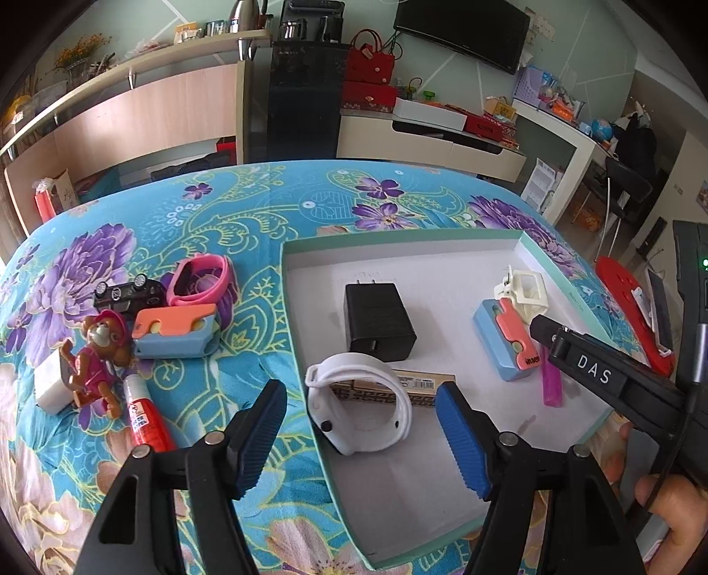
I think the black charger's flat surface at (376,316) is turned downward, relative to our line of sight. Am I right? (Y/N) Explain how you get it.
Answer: Normal (right, down, forward): x=0.10, y=-0.74, z=-0.67
Result: N
